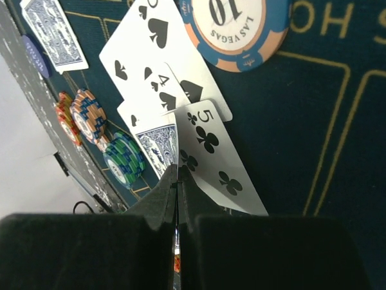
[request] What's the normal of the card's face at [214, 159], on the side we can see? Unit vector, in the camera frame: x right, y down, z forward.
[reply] (-0.67, 0.54, -0.51)
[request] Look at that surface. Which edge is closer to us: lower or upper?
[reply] The upper edge
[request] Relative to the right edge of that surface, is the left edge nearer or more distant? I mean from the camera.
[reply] More distant
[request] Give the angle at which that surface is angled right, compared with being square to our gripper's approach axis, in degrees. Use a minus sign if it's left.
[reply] -44
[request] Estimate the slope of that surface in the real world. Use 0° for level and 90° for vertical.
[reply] 2°
